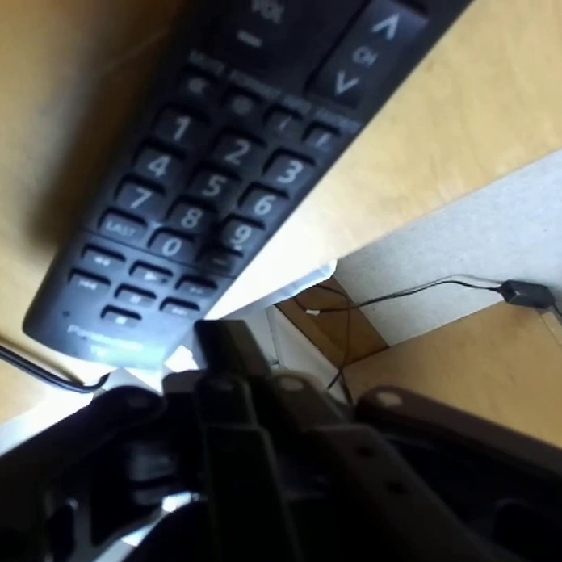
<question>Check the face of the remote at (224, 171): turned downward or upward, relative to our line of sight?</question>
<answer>Downward</answer>
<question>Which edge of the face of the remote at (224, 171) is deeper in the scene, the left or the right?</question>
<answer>The right edge</answer>
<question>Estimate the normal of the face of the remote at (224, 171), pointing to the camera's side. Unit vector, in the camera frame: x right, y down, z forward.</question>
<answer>(0.17, 0.71, -0.68)</answer>
